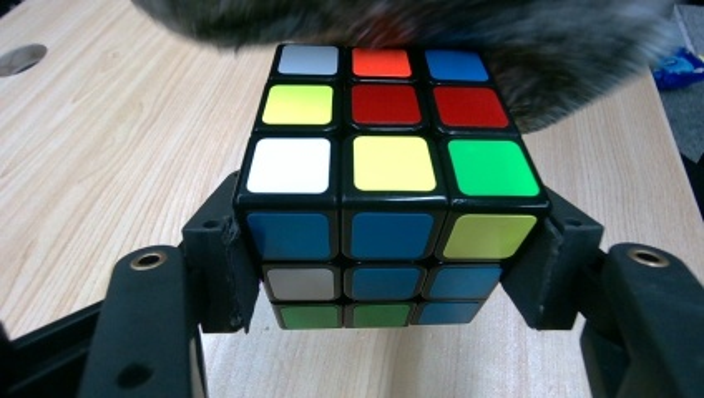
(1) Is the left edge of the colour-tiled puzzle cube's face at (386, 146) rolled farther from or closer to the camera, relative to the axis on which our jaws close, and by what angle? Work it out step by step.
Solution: Normal (right, down, forward): [0.02, -0.54, -0.84]
Line between the fingertips: [1.00, 0.00, 0.00]
Result: closer by 1°
